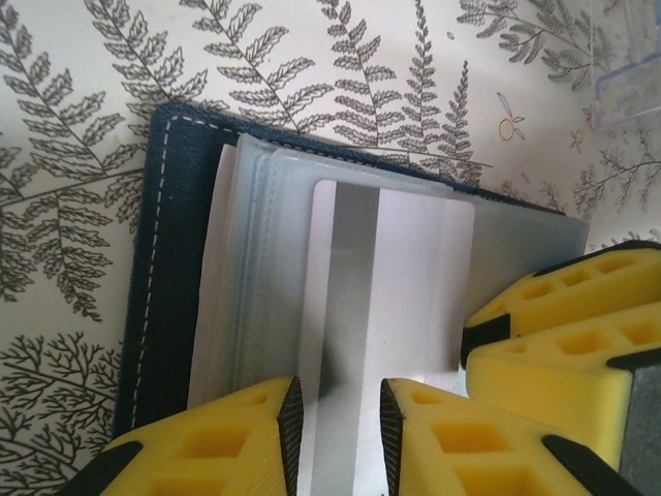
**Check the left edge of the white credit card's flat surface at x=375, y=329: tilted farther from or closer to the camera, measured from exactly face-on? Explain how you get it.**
Normal (right, down, forward): (0.49, 0.08, -0.87)
Result: closer to the camera

